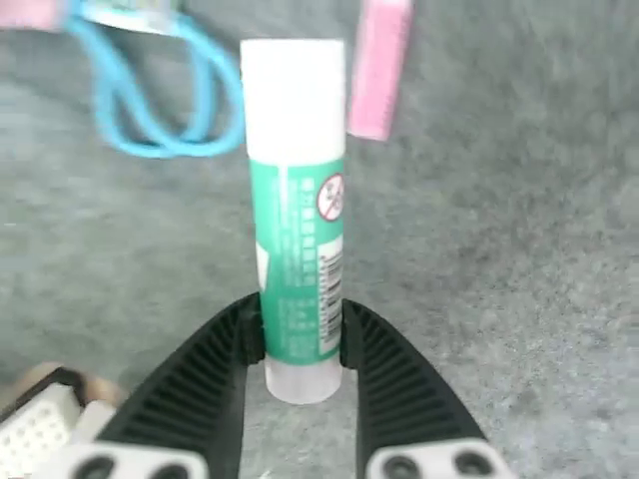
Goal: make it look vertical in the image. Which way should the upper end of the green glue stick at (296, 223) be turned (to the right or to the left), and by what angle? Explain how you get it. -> Ends: upper (288, 38); lower (304, 403)
Result: Turn it right by 2°.
